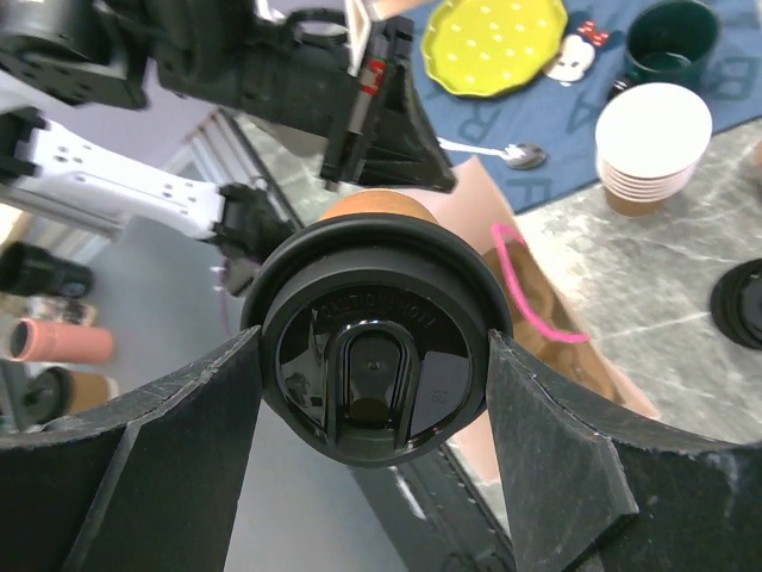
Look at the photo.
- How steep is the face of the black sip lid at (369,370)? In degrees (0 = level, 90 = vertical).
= 40 deg
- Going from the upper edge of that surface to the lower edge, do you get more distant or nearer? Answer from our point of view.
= More distant
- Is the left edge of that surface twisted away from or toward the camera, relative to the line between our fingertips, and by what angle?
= 0 deg
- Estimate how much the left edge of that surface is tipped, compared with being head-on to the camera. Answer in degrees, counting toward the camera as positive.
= -3
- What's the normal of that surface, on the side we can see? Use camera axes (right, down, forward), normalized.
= x=-0.02, y=0.39, z=-0.92
